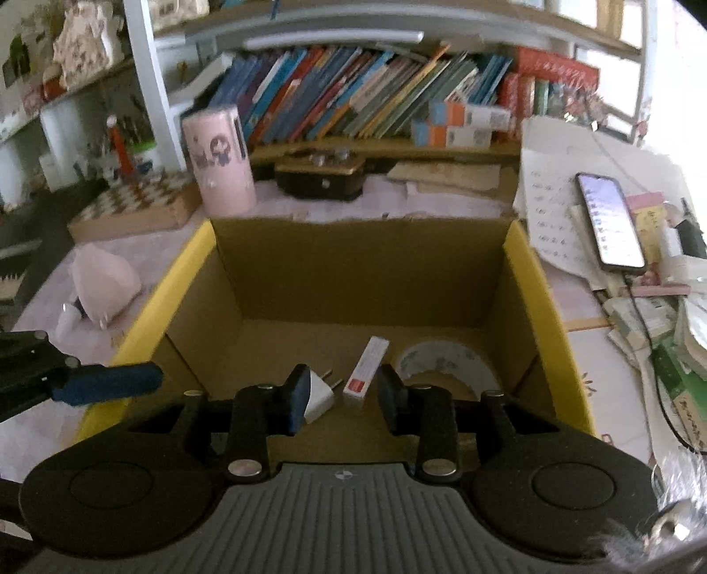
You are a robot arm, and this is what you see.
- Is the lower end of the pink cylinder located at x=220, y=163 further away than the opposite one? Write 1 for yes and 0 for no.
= 1
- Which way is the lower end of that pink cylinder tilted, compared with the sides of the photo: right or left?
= Right
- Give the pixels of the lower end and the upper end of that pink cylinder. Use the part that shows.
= x=235, y=218 and x=206, y=108
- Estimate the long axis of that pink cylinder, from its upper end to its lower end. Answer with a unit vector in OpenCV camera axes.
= x=0.07, y=0.74, z=0.67
